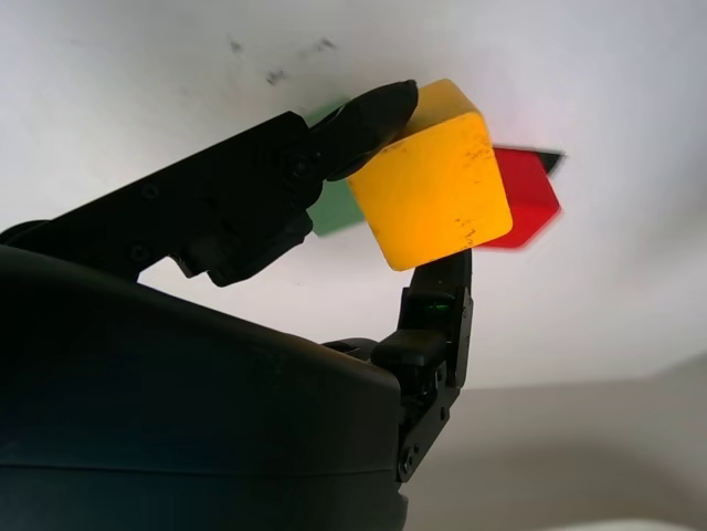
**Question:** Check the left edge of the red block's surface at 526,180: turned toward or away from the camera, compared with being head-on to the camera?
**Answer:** Toward.

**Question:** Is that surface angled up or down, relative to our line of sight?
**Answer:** Up.

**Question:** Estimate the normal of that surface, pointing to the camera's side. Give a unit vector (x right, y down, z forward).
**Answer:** [0.22, -0.54, -0.82]

